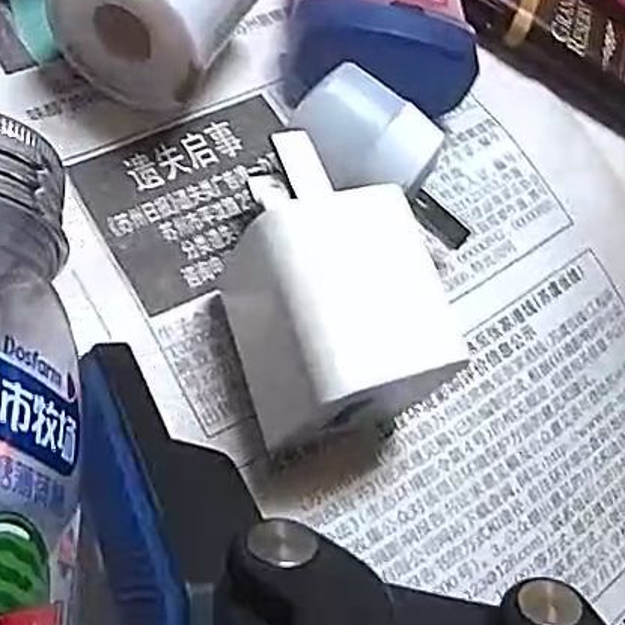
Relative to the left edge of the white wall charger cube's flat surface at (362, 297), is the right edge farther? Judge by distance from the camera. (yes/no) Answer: yes
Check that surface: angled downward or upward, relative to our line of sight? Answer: up
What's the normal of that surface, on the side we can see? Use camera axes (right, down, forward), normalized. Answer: x=0.38, y=-0.42, z=-0.82
